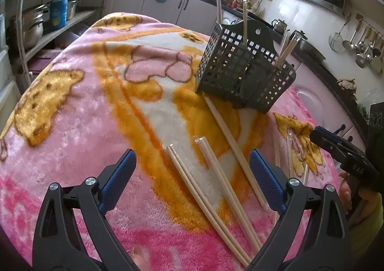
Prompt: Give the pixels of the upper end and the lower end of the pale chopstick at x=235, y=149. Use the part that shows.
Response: x=203, y=92 and x=265, y=205

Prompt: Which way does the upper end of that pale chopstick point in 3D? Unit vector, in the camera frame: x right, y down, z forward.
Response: x=-0.38, y=-0.84, z=0.38

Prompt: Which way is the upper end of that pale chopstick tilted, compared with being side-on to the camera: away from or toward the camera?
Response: Away from the camera.

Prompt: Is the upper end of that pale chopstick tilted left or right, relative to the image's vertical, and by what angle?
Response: Left by 29°.

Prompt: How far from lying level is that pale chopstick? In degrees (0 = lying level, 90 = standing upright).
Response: 2°.

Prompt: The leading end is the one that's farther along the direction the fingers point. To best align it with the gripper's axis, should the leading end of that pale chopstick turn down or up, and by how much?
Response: Turn it down by 41°.

